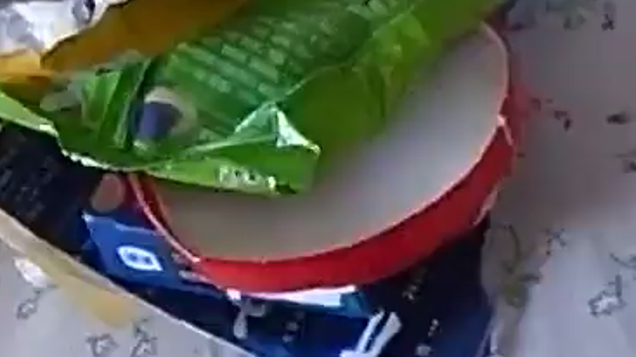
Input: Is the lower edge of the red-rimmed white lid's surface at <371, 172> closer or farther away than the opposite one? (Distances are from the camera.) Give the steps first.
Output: Normal (right, down, forward): (-0.25, -0.68, -0.70)
Result: closer
